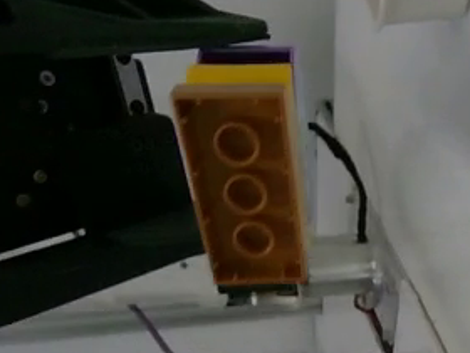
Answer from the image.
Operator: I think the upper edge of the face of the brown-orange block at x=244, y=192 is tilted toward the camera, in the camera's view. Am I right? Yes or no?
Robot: Yes.
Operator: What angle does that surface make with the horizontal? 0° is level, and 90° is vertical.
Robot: 76 degrees.
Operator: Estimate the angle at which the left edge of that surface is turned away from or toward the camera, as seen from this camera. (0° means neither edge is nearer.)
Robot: Away by 10 degrees.
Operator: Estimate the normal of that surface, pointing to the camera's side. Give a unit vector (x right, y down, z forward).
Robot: [-0.16, 0.41, -0.90]
